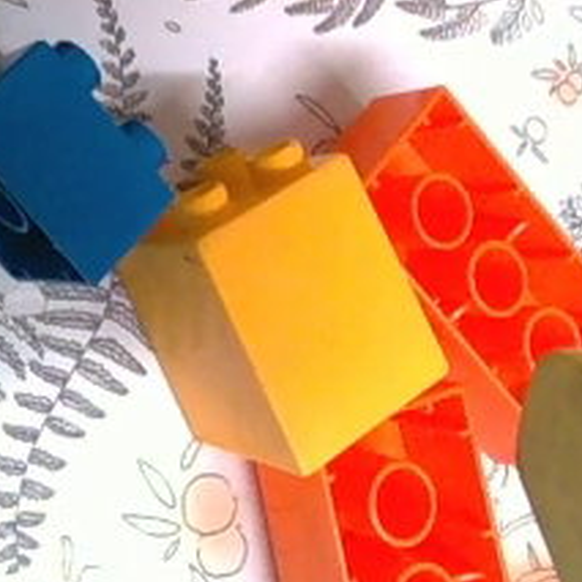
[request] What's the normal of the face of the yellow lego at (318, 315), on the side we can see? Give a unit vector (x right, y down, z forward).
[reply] (0.56, 0.01, -0.83)
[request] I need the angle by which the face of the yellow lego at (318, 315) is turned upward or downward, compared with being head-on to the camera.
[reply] 2° downward.
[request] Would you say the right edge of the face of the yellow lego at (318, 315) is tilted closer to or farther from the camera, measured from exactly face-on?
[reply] Farther from the camera.
